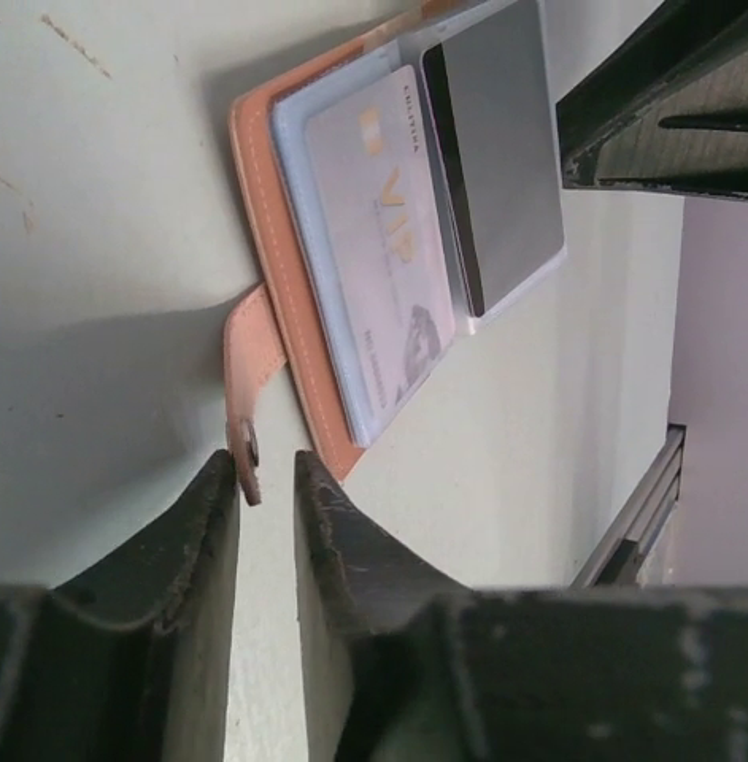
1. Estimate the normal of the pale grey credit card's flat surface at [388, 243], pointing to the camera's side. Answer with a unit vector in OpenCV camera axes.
(0.84, 0.12, -0.53)
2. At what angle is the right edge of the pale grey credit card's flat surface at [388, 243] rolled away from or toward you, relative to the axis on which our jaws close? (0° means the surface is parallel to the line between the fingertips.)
49° away
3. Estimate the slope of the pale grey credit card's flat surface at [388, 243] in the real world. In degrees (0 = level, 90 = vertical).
1°
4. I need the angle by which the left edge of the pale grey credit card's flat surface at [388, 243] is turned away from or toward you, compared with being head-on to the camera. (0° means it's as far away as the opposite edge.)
58° toward
